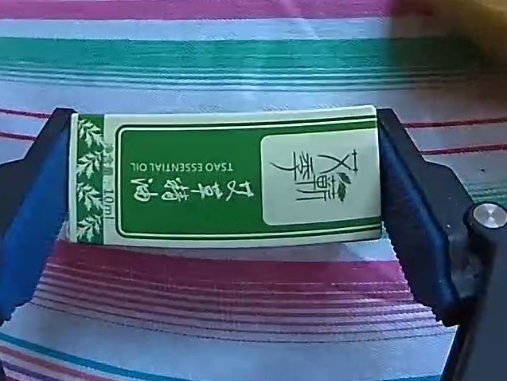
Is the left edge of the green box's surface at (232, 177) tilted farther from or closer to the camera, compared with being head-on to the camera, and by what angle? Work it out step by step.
Normal (right, down, forward): [-0.01, 0.08, -1.00]
Result: farther by 3 degrees
